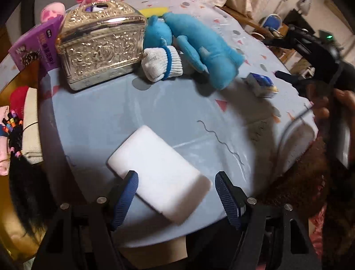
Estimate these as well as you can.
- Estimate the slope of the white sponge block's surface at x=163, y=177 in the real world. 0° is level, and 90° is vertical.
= 3 deg.
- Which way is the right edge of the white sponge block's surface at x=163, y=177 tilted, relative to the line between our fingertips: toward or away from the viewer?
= Away from the viewer.
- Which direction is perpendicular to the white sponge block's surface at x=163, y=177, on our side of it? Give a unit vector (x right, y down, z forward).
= [0.23, -0.34, -0.91]
